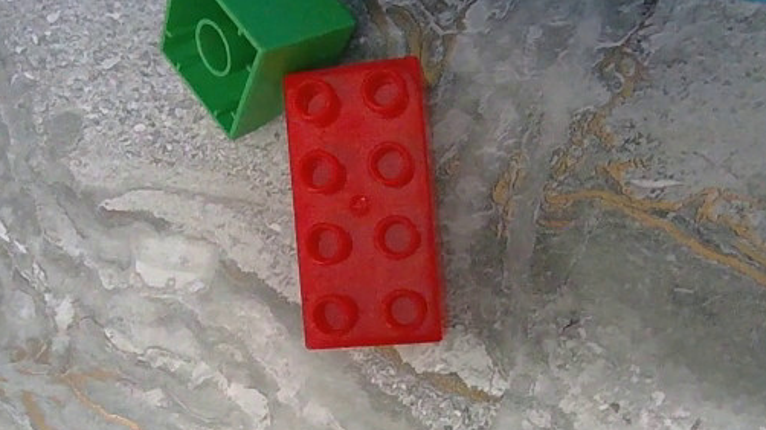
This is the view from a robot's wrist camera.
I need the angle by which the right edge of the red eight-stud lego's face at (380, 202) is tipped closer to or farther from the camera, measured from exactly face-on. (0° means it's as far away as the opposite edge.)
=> 10 degrees closer
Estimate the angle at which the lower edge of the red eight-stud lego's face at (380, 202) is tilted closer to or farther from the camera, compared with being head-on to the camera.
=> 5 degrees closer
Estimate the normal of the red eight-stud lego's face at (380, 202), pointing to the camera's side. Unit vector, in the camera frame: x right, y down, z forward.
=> x=-0.16, y=-0.07, z=-0.98
